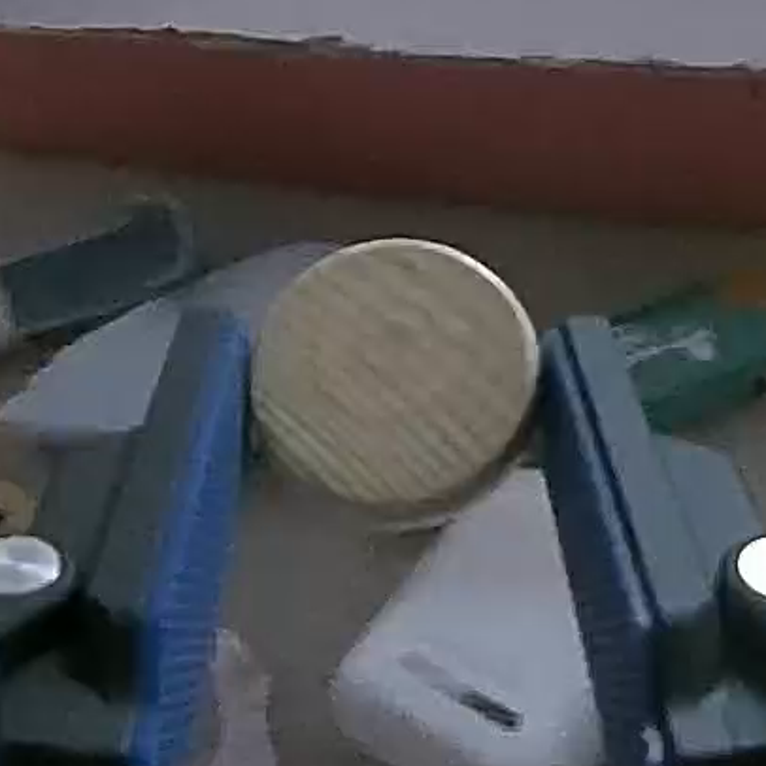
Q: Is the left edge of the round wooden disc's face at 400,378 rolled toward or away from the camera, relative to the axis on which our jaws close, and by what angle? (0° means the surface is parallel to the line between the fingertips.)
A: Away from the camera by 9 degrees.
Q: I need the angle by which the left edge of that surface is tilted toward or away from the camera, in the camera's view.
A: Away from the camera by 8 degrees.
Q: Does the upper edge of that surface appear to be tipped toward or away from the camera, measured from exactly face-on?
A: Away from the camera.
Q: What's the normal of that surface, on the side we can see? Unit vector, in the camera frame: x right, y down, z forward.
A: [-0.15, -0.30, -0.94]
